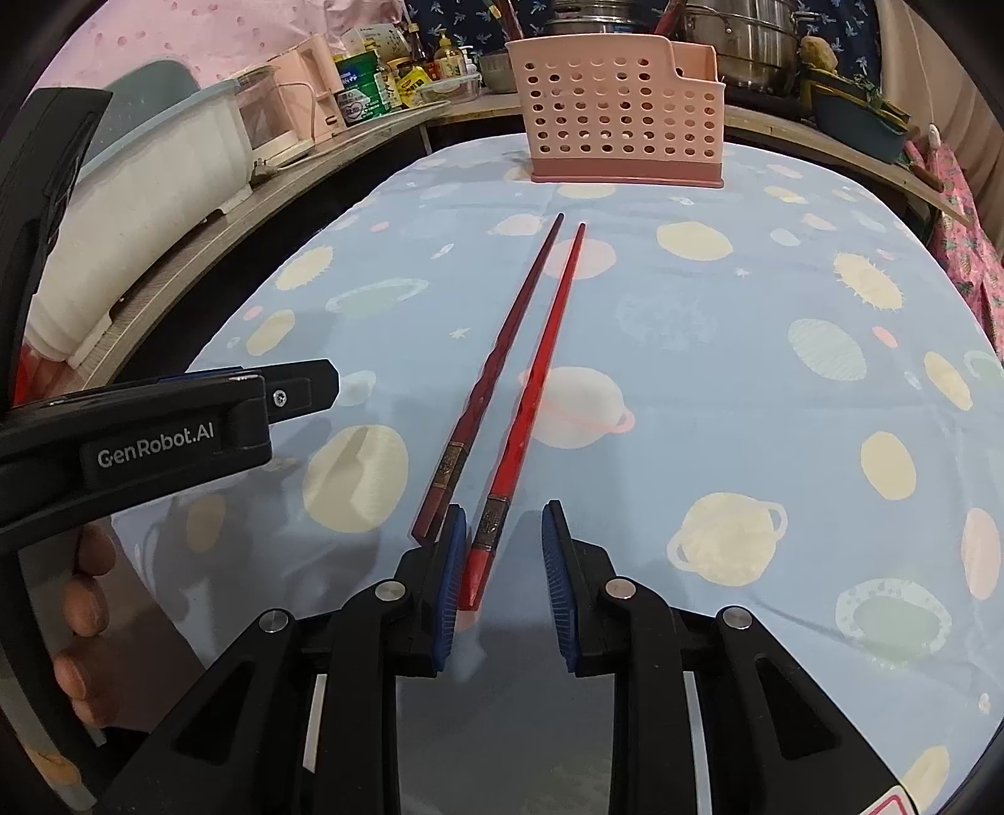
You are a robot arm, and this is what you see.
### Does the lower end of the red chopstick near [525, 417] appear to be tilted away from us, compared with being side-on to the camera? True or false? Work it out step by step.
Ends: lower [463, 610]; upper [583, 223]
Axis, upper to lower (right, down, forward): [-0.28, 0.78, -0.56]
Result: False

